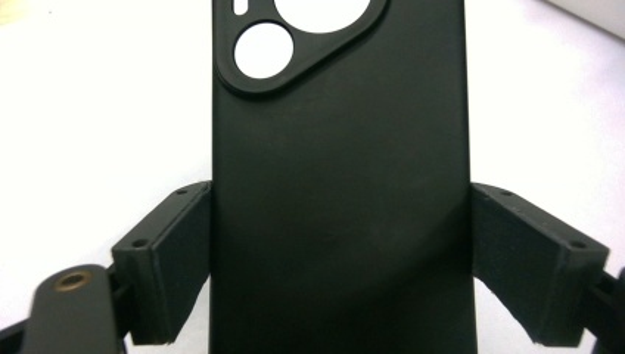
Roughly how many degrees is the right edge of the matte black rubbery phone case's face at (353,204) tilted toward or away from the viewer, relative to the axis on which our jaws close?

5 deg toward the viewer

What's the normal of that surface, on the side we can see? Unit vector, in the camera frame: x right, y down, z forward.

(-0.09, -0.01, -1.00)

